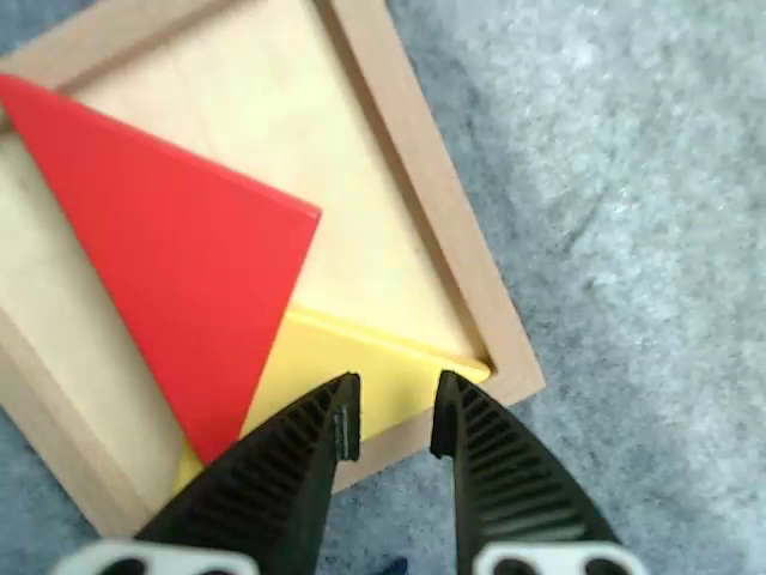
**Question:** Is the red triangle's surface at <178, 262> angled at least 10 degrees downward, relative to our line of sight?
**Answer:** Yes

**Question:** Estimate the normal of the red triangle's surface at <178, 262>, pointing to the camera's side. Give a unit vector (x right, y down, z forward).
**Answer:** (-0.01, 0.33, -0.94)

